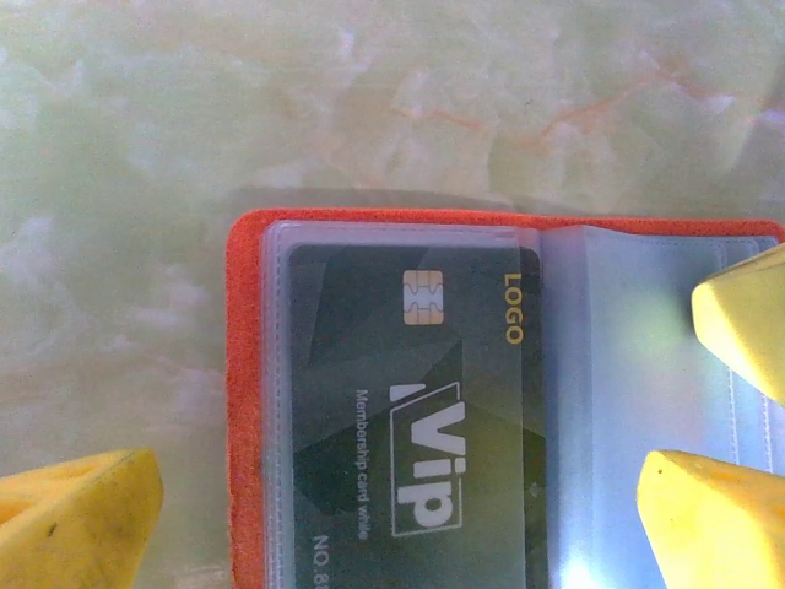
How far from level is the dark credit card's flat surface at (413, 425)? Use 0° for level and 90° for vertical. 2°
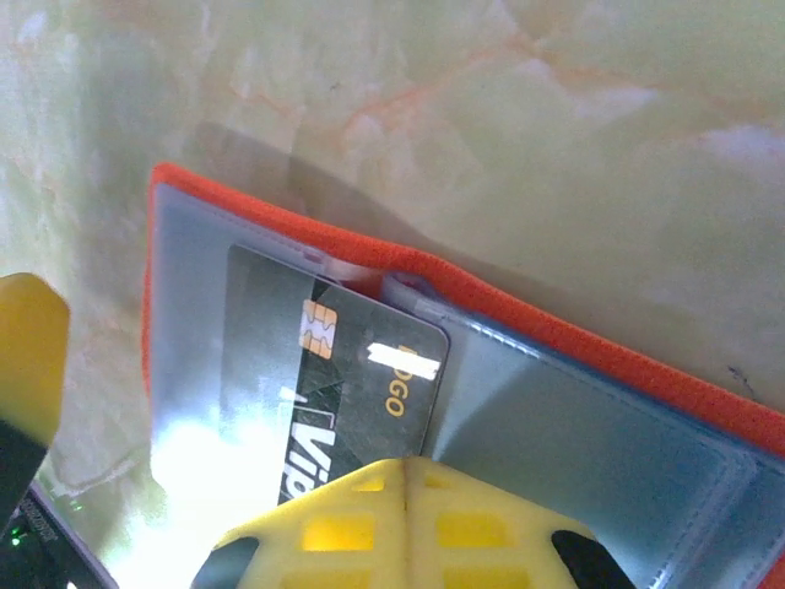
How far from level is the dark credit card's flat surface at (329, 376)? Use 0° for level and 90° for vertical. 8°
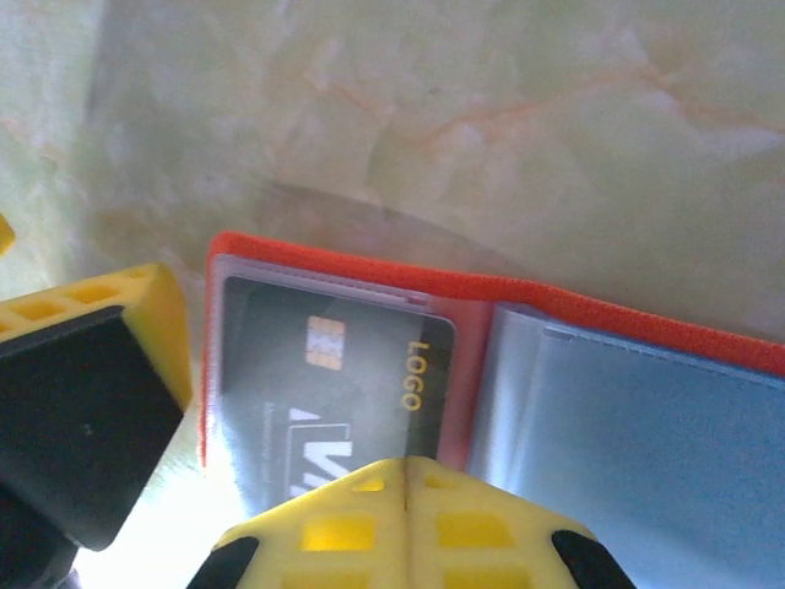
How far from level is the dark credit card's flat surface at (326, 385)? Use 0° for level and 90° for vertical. 11°
